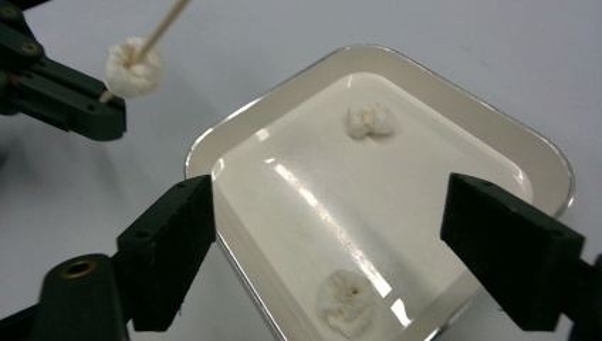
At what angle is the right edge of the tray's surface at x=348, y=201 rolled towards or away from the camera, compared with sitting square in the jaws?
10 degrees towards the camera
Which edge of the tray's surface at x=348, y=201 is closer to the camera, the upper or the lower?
the lower edge
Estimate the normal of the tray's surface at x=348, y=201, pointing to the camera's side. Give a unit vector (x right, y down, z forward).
[-0.16, -0.54, -0.82]
